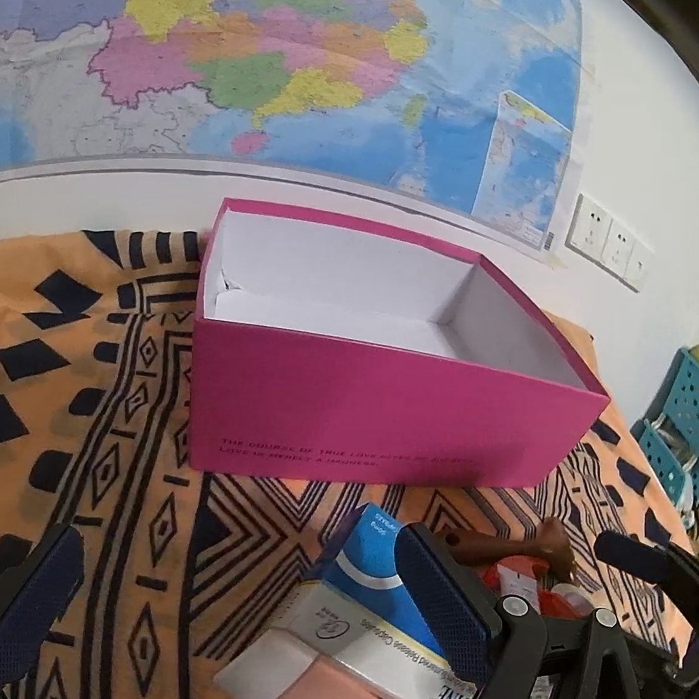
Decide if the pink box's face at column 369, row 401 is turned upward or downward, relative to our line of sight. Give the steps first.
Normal (right, down, forward): (0.18, 0.59, -0.79)
Result: downward
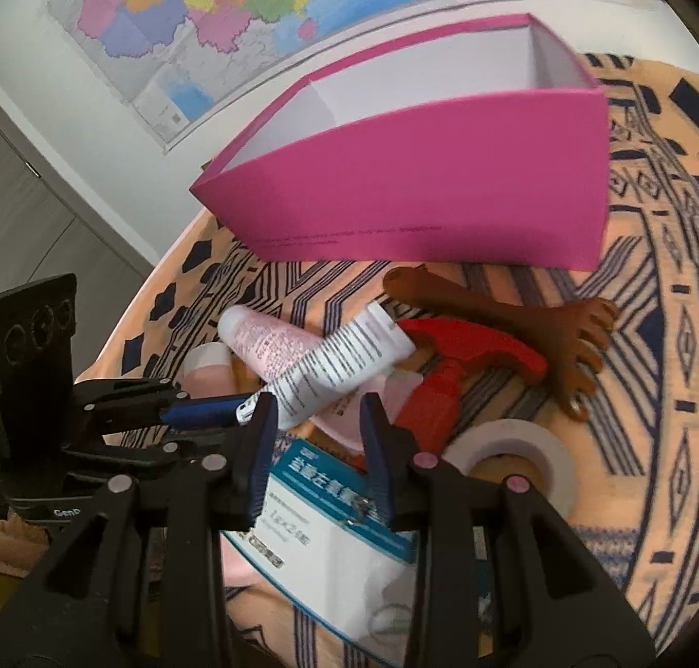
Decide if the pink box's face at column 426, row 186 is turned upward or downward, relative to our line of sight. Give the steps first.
Normal (right, down, forward): (-0.37, 0.87, -0.32)
Result: downward
